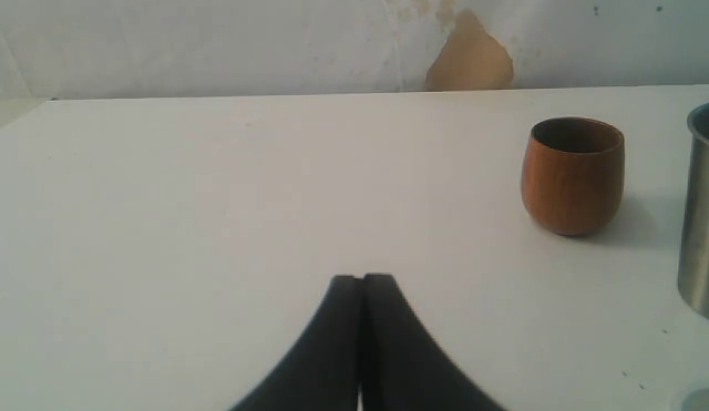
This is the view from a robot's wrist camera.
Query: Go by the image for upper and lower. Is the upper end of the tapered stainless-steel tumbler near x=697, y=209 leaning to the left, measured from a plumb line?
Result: Yep.
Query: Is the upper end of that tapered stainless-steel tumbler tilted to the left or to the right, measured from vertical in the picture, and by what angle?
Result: To the right by 3°.
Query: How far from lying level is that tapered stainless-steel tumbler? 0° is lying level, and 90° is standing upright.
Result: 81°.
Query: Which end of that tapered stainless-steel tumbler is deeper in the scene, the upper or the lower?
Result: The lower end.
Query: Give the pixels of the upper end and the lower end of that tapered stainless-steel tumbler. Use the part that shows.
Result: x=702, y=104 and x=691, y=315
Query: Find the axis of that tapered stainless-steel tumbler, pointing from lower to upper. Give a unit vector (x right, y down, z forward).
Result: x=-0.17, y=-0.89, z=-0.42
